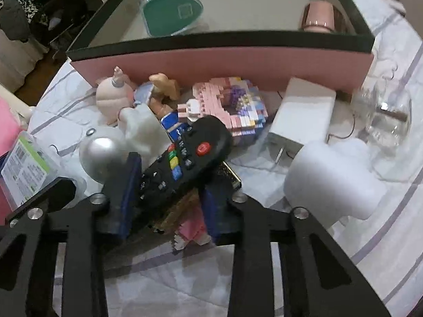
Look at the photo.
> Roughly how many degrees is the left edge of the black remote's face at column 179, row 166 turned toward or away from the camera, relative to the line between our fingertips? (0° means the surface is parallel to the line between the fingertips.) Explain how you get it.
Normal (right, down, forward): (-0.52, -0.41, -0.75)
Line between the fingertips: (0.98, -0.02, 0.21)
Result: 41 deg away
